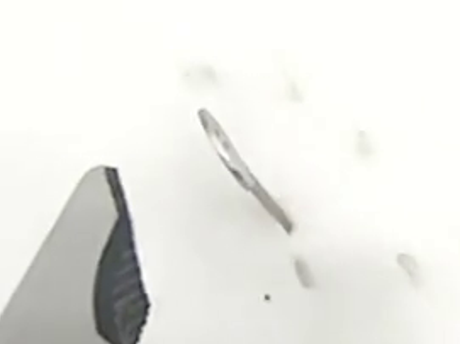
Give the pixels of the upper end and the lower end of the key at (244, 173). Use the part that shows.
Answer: (196, 111) and (292, 234)
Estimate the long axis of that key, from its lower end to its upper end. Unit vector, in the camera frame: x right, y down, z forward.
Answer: (-0.61, -0.78, 0.13)
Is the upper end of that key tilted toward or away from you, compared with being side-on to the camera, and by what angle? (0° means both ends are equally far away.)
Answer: away by 7 deg
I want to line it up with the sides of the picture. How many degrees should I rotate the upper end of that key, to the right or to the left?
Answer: turn it right by 38 deg
